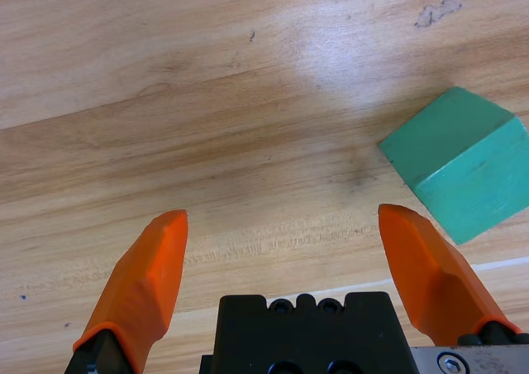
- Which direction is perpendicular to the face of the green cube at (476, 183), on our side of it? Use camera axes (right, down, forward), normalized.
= x=0.01, y=0.51, z=-0.86
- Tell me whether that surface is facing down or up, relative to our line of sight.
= down
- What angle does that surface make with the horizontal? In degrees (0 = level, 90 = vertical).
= 1 degree
